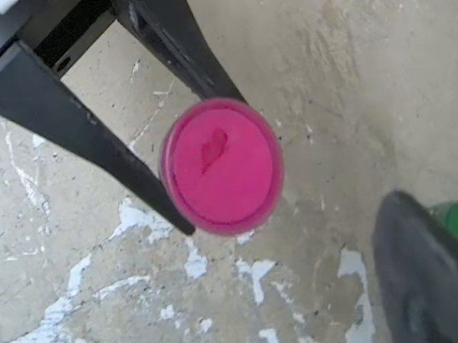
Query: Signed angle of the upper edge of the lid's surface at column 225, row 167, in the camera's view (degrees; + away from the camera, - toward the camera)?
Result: -1
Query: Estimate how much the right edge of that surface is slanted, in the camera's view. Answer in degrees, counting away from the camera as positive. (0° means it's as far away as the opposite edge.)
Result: 8
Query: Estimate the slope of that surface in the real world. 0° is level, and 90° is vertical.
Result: 10°
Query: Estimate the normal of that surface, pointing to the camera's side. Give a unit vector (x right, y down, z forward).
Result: [0.14, 0.02, -0.99]
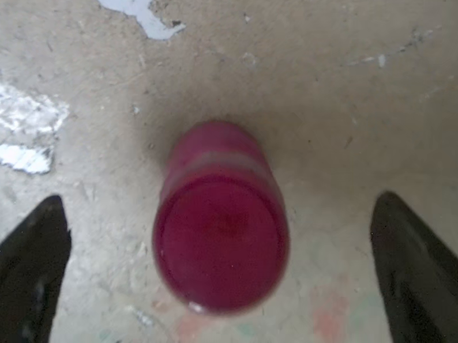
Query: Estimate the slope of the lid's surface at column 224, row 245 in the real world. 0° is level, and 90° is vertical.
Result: 3°
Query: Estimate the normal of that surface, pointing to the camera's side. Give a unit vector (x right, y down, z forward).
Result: [0.03, 0.39, -0.92]
